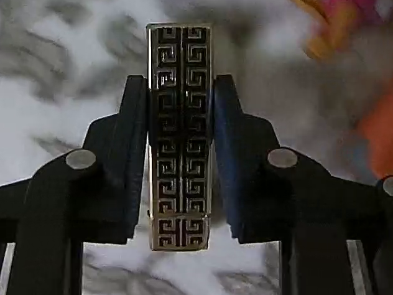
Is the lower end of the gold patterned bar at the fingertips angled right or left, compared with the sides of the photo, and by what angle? Right by 1 deg.
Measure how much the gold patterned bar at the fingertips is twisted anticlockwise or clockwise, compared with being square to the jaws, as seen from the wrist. Anticlockwise by 2 deg.
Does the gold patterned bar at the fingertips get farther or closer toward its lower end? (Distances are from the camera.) Farther.
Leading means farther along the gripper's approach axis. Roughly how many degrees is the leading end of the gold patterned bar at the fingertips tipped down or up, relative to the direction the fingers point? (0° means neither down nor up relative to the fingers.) Up by 75 deg.
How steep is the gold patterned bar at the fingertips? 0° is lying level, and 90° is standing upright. 13 deg.
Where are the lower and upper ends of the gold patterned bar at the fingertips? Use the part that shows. x=182, y=250 and x=177, y=24
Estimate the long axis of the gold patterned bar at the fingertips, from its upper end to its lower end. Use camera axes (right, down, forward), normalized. x=0.01, y=0.91, z=0.42
